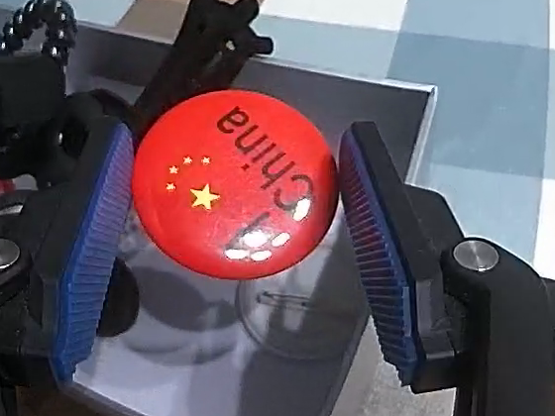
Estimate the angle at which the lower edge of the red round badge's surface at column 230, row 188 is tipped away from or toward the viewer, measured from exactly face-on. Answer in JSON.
{"direction": "toward", "degrees": 20}

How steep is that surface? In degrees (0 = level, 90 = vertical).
17 degrees

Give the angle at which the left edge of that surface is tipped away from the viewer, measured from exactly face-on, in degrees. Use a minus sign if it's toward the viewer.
-1

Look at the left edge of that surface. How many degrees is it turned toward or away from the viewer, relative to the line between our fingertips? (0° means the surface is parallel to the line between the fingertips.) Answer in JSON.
{"direction": "toward", "degrees": 1}

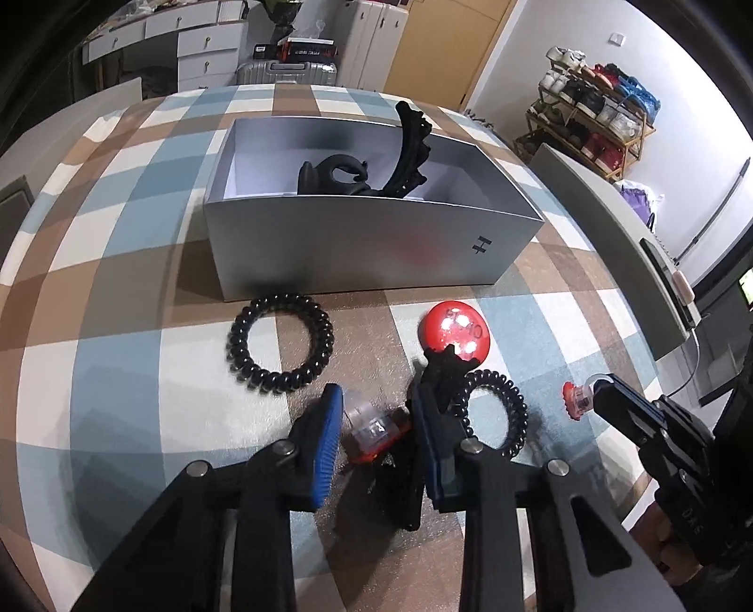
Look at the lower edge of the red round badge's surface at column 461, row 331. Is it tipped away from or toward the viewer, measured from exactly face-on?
toward

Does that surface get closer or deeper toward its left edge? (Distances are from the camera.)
closer

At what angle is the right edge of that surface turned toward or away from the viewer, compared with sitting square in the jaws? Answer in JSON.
{"direction": "away", "degrees": 11}

